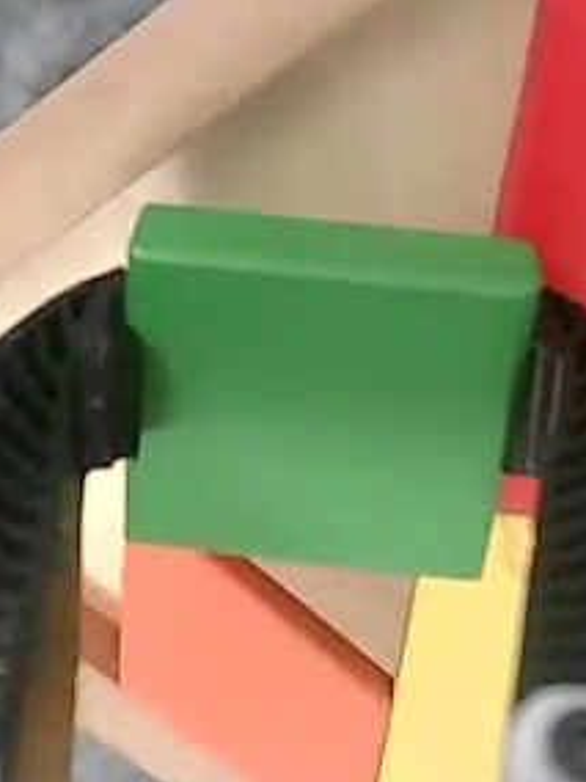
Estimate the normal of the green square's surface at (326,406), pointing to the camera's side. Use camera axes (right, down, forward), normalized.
x=-0.06, y=0.60, z=-0.80
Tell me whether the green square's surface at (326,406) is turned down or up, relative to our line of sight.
down
